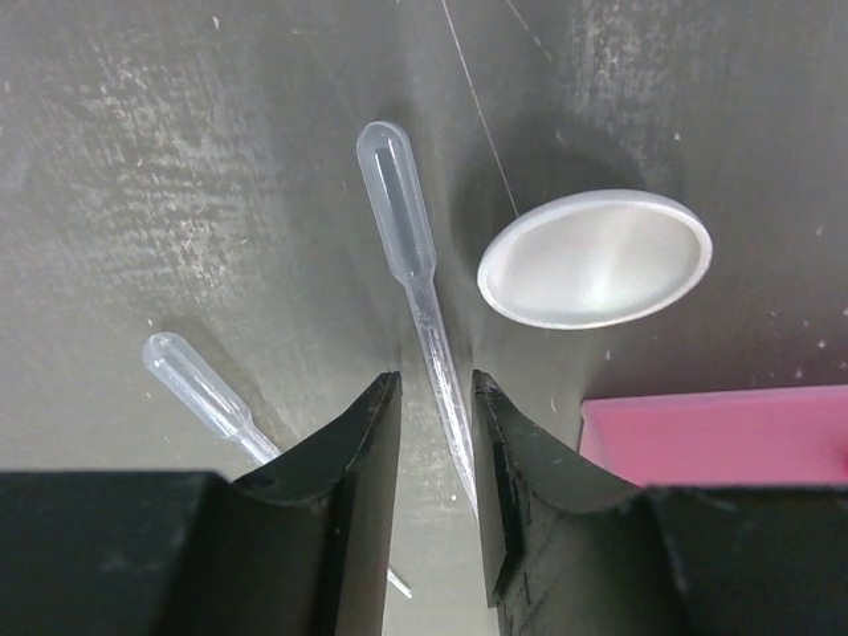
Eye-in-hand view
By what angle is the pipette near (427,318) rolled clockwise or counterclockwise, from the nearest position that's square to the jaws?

CCW by 11°

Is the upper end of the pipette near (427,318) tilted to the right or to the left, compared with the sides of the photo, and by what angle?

Left by 14°

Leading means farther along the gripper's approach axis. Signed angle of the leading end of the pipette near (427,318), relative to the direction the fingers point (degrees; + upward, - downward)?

74

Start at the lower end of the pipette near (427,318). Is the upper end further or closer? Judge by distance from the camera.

Closer

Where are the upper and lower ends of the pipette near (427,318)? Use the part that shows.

(377,121) and (478,514)

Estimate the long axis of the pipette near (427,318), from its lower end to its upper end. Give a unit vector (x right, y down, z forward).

x=-0.21, y=-0.81, z=-0.54

